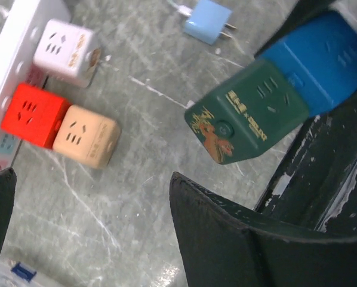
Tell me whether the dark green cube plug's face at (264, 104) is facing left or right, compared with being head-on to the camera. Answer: Right
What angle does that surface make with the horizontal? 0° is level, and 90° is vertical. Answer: 11°
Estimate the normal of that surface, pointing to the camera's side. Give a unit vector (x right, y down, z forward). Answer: (0.36, -0.13, -0.92)
